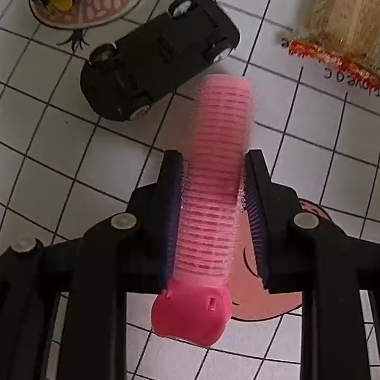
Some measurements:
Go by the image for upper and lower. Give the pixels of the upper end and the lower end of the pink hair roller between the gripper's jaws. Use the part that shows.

<229, 75> and <187, 344>

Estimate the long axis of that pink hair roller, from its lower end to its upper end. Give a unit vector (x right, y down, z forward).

[0.16, -0.99, 0.04]

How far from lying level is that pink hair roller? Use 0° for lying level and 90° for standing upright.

1°

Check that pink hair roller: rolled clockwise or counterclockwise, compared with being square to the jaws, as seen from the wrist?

clockwise

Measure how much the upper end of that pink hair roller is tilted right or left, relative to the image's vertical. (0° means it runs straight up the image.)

9° right

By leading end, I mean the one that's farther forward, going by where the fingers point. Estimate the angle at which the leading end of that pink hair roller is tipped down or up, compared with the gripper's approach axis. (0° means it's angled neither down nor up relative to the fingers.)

52° up

